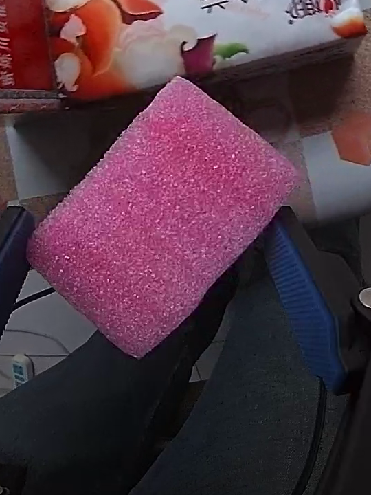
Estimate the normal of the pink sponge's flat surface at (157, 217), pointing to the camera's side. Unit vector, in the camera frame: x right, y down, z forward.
(-0.07, 0.04, -1.00)
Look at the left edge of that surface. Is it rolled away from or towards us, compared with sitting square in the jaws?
Away.
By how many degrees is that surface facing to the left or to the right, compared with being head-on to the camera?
Left by 8°.
